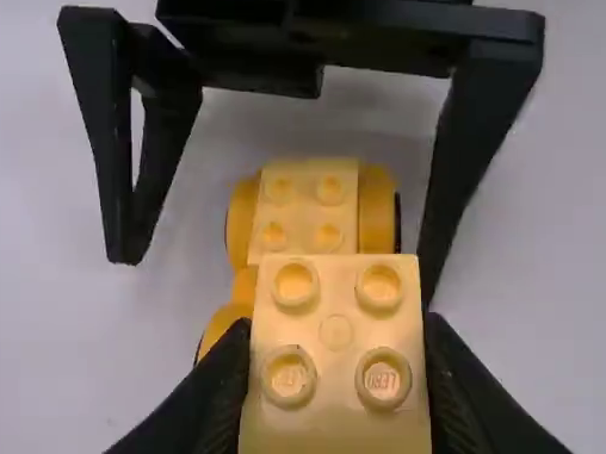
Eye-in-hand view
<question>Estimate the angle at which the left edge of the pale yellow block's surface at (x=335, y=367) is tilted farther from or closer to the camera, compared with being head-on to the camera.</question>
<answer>farther by 2°</answer>
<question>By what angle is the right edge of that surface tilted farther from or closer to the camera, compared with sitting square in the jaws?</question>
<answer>closer by 2°</answer>
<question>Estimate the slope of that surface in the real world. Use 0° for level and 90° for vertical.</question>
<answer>4°</answer>
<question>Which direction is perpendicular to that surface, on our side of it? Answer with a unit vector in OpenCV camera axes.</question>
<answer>(-0.10, -0.40, -0.91)</answer>
